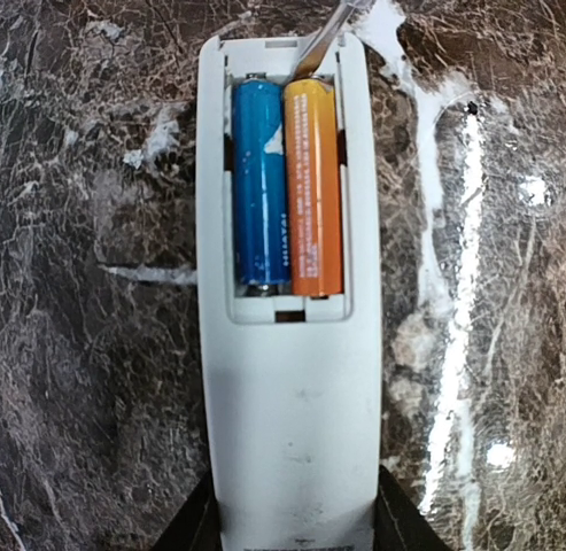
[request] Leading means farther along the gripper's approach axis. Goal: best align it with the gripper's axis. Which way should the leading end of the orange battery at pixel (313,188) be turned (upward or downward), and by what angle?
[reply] Turn it downward by 67°.
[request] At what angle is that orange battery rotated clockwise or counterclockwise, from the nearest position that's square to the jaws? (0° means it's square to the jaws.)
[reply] Counterclockwise by 1°.
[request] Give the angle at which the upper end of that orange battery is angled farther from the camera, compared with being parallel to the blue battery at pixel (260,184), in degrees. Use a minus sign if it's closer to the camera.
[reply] 0
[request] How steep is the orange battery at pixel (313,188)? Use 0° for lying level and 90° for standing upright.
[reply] 1°.
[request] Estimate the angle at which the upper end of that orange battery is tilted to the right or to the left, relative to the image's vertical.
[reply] To the left by 3°.
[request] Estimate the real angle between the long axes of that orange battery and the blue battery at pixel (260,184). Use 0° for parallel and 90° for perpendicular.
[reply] 1°.
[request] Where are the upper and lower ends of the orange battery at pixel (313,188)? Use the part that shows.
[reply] (308,79) and (317,296)
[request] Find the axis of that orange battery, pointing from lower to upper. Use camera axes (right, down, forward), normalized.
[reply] [-0.04, -1.00, -0.01]
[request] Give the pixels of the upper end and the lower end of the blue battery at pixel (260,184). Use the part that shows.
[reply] (256,78) and (265,289)
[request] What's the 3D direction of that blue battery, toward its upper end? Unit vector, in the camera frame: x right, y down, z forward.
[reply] [-0.06, -1.00, 0.00]
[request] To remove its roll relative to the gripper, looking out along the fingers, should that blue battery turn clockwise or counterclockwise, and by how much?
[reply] Turn it clockwise by 2°.
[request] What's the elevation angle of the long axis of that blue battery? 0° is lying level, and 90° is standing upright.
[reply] 1°.
